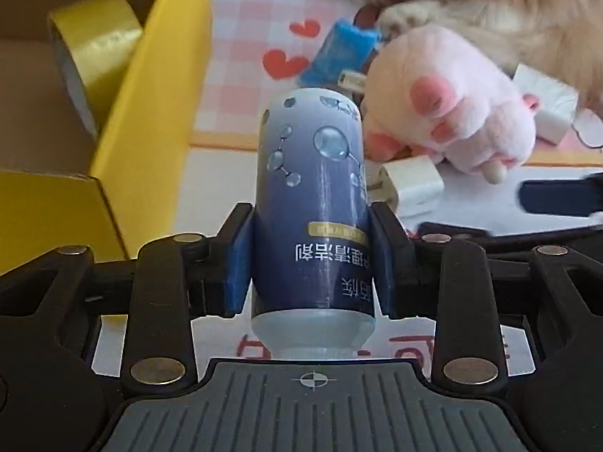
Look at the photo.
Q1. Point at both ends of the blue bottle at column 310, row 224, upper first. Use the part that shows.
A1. column 309, row 88 and column 312, row 358

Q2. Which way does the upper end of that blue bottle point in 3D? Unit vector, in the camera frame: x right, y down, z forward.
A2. (0.00, -0.93, 0.36)

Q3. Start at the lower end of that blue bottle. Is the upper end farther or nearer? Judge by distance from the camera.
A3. farther

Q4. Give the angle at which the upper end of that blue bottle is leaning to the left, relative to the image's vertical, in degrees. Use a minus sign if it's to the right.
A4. 1

